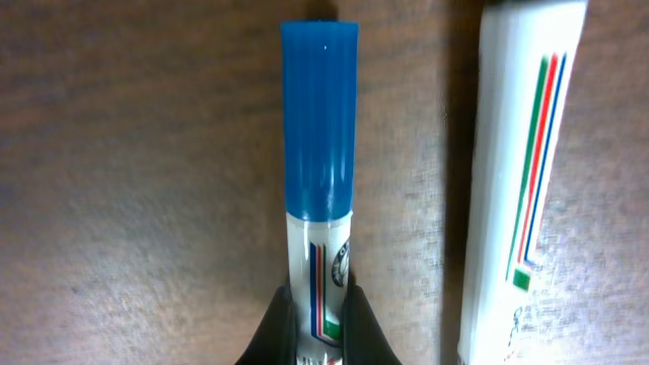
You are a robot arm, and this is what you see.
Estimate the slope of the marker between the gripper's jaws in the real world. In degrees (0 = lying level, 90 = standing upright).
4°.

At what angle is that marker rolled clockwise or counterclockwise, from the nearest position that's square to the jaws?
Clockwise by 1°.

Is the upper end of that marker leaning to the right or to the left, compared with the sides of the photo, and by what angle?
To the right by 1°.

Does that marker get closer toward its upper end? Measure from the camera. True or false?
True.

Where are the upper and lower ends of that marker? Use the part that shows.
(324, 21) and (316, 364)

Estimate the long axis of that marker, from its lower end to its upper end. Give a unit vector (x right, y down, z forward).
[0.02, -0.93, -0.36]

